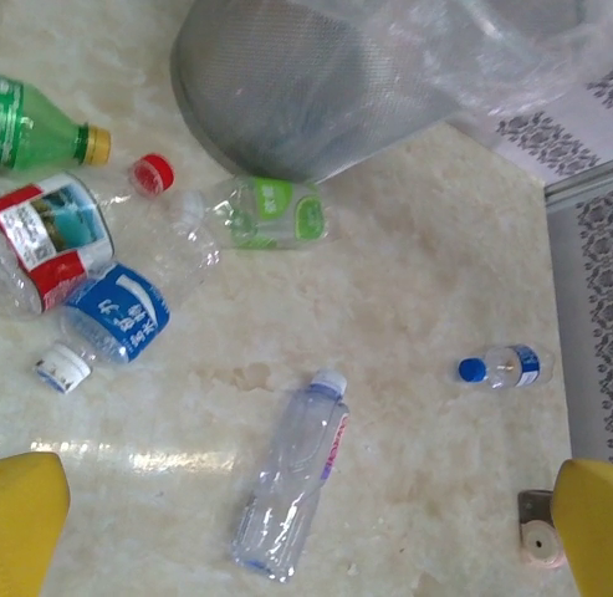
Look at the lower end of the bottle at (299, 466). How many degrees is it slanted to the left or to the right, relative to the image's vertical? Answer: Left by 22°
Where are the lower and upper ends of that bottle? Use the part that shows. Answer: (256, 571) and (336, 371)
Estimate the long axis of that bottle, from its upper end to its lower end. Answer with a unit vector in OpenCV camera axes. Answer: [-0.38, 0.84, -0.38]
